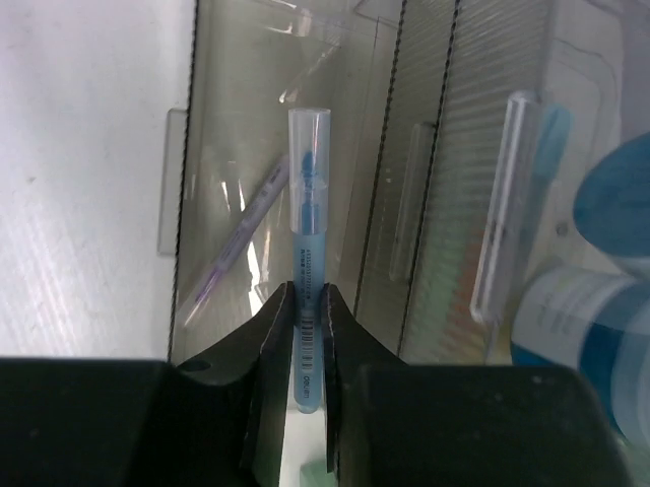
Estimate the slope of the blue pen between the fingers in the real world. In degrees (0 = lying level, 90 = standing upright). 12 deg.
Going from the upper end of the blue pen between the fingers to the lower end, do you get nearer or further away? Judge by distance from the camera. Further away.
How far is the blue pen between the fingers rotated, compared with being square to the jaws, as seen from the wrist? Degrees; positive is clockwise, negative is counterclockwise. 1
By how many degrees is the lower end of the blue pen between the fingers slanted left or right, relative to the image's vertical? 0 deg.
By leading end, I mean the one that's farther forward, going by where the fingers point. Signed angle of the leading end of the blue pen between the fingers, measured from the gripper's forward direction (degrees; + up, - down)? 61
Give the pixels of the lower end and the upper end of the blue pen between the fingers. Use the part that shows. (308, 413) and (310, 108)
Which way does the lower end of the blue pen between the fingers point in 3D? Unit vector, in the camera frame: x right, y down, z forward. x=-0.02, y=0.93, z=0.36
